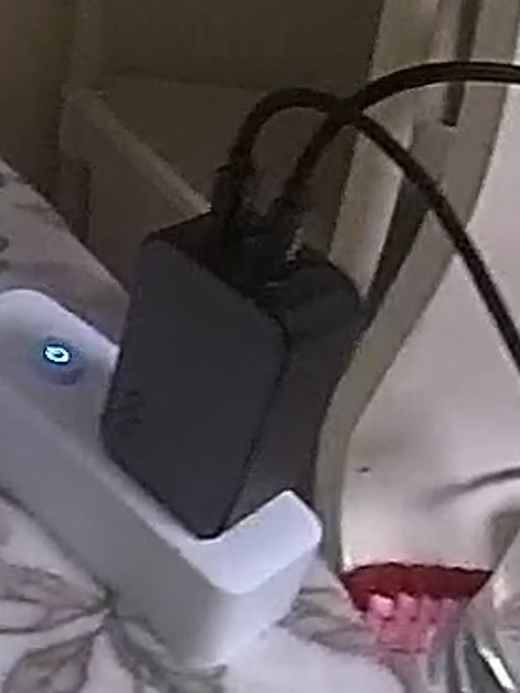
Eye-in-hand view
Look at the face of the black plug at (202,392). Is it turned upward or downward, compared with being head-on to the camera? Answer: down
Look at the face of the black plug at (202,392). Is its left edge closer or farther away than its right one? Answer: farther away
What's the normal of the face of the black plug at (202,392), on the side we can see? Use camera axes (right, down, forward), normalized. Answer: x=-0.52, y=0.31, z=-0.80
